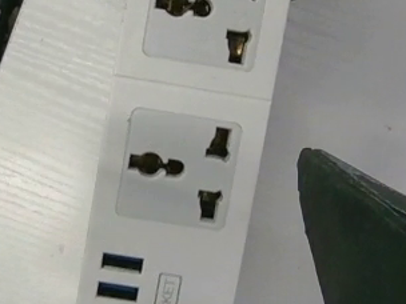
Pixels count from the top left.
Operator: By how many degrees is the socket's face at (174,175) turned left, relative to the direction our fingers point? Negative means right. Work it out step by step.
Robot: Normal (right, down, forward): [0.12, 0.20, -0.97]
Fingers: [-0.07, -0.83, 0.55]
Result: -1
